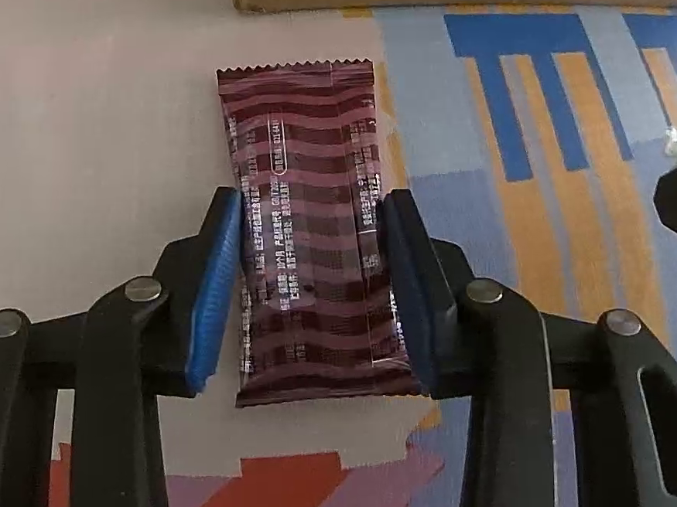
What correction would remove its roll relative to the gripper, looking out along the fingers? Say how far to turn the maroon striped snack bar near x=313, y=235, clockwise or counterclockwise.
turn it 7 degrees CW
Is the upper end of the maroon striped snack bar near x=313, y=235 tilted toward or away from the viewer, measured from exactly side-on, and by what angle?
11 degrees away
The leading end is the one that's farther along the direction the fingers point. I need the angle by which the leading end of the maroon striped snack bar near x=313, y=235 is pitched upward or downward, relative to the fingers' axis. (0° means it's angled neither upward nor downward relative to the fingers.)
46 degrees up
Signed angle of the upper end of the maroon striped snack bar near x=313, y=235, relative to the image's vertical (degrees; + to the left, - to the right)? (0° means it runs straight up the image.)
5
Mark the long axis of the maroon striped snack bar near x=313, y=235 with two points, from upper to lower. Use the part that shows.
x=297, y=61 and x=329, y=406
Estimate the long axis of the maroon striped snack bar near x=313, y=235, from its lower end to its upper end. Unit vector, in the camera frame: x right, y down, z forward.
(-0.10, -0.99, 0.13)
